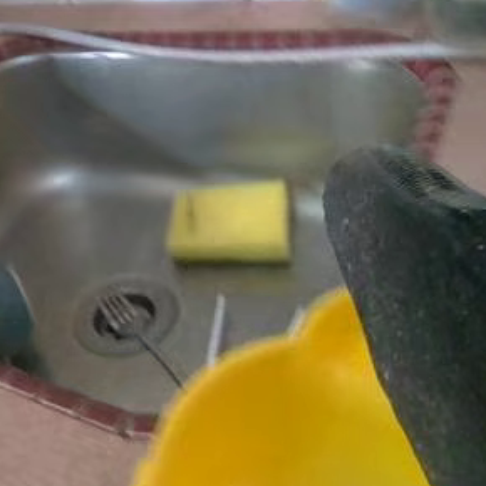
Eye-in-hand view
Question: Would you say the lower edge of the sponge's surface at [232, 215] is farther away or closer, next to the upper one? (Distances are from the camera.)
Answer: closer

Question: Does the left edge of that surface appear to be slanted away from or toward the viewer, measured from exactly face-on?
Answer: away from the viewer

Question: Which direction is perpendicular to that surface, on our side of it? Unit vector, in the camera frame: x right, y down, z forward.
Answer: [-0.20, -0.57, -0.80]

